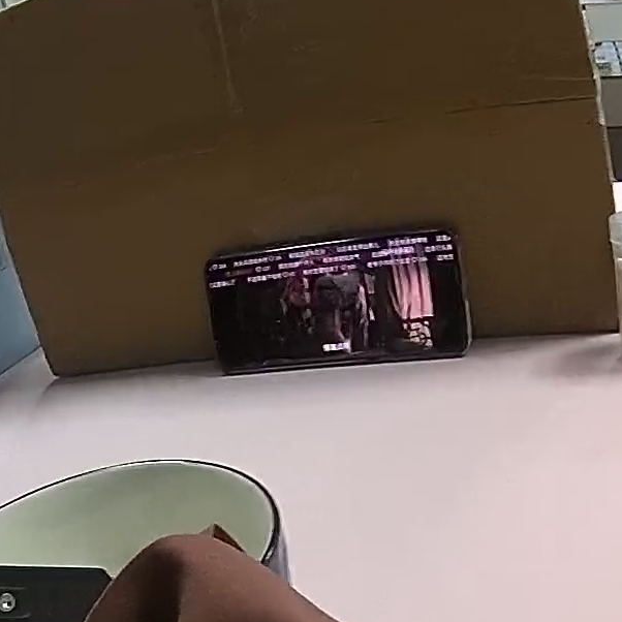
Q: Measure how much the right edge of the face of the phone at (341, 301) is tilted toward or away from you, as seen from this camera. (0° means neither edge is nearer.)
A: toward by 14 degrees
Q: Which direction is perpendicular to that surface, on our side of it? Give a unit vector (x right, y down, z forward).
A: x=-0.29, y=0.02, z=-0.96
